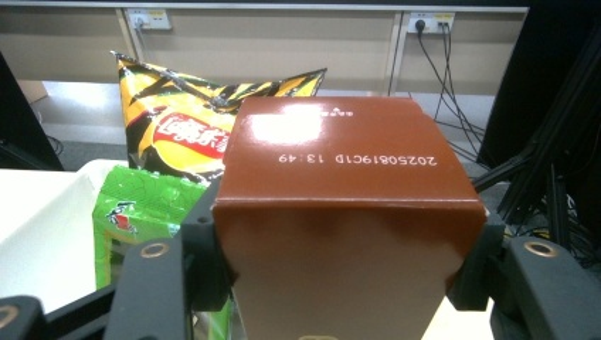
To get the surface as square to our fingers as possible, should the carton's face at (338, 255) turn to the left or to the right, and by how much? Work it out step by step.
Normal (right, down, forward): [-0.01, 0.59, -0.81]
Fingers: [0.00, -0.31, 0.95]
Result: Turn it 1 degree to the right

